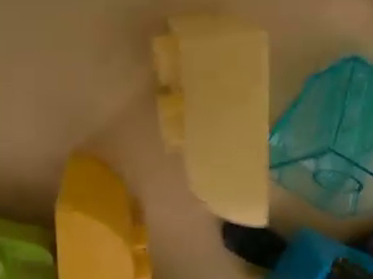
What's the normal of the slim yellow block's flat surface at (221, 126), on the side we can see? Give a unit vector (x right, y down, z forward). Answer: x=0.09, y=0.33, z=-0.94
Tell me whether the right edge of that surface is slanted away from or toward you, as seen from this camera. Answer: Away
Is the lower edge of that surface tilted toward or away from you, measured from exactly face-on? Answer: Away
